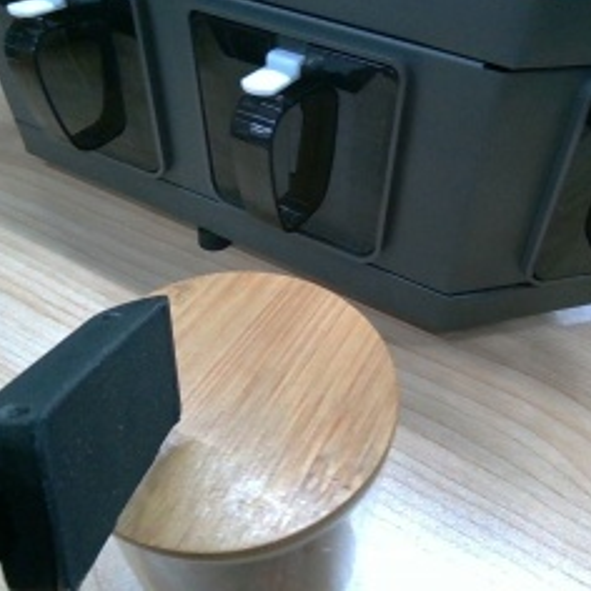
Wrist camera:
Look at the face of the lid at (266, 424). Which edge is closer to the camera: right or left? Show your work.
Normal (right, down, forward): x=-0.08, y=-0.71, z=-0.69
Result: Right.
